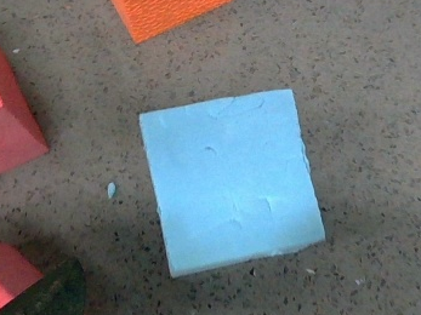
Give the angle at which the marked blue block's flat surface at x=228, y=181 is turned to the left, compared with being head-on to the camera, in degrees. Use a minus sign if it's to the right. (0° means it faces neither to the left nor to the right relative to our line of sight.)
-4
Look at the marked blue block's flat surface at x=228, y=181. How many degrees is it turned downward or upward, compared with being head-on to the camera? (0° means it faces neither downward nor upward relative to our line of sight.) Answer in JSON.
{"direction": "up", "degrees": 15}
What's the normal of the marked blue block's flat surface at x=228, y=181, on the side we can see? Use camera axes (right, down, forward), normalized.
[0.04, -0.30, -0.95]
